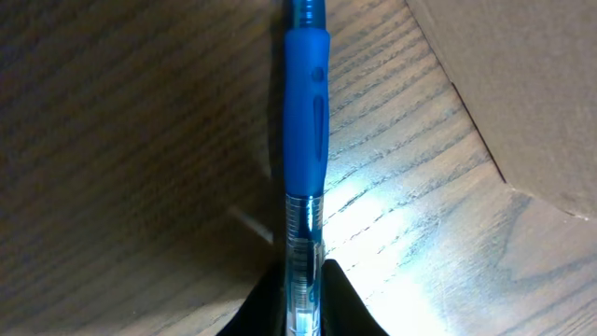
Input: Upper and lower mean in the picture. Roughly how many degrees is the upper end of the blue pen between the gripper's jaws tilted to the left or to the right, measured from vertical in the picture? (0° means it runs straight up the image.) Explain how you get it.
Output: Ends: upper 308,0; lower 302,335
Result: to the right by 1°
